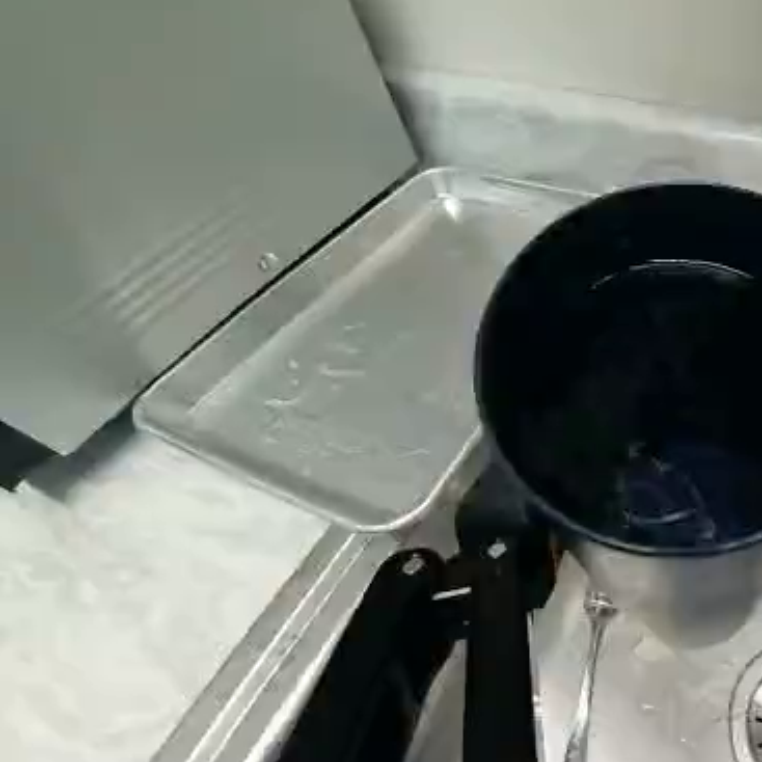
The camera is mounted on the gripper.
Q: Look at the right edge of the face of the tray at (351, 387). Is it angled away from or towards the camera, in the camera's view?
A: Towards the camera
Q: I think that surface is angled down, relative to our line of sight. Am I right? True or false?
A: False
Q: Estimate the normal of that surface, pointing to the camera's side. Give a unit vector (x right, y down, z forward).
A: x=-0.40, y=-0.61, z=-0.69
